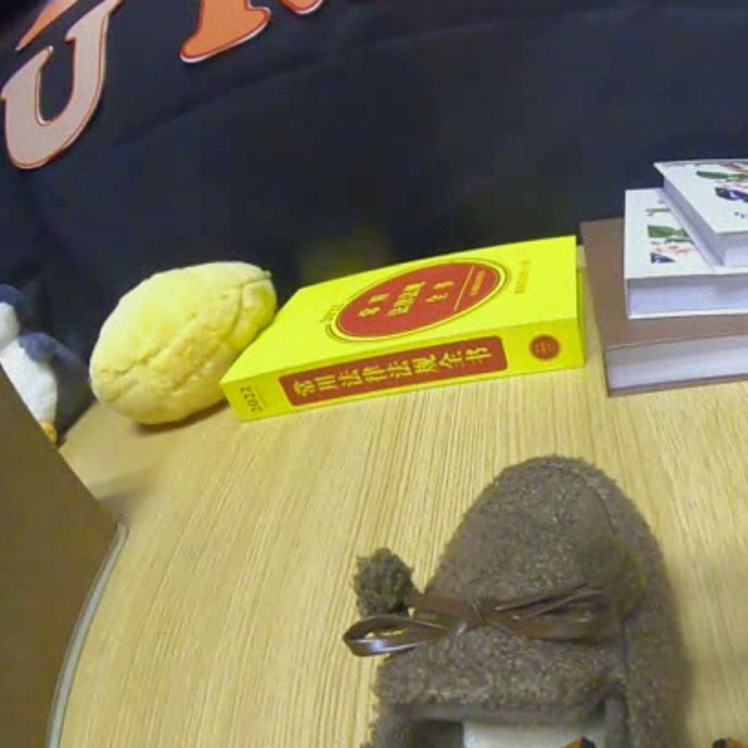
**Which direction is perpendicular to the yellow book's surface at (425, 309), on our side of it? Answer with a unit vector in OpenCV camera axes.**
(-0.34, -0.81, -0.48)

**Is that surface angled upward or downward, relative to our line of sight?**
Up

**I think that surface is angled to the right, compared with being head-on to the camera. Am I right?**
No

